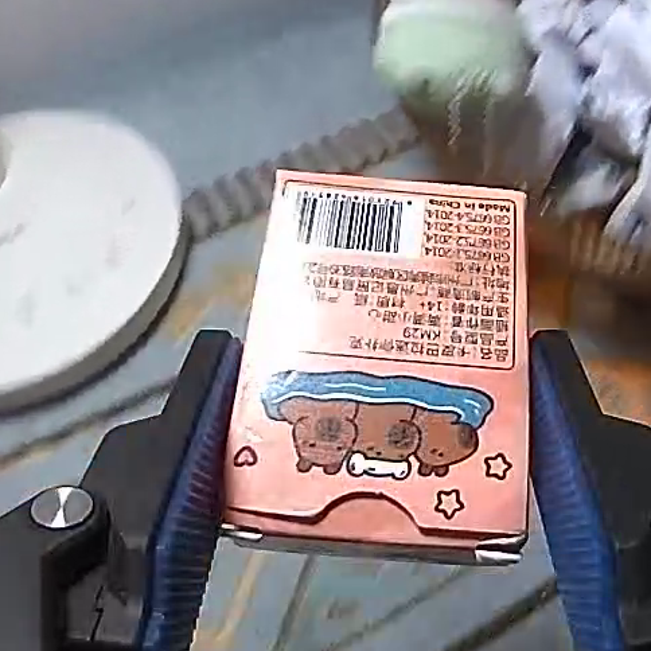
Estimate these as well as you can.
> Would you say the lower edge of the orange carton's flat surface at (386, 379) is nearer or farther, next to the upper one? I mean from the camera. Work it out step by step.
Normal (right, down, forward): (-0.02, -0.41, -0.91)
Result: Nearer
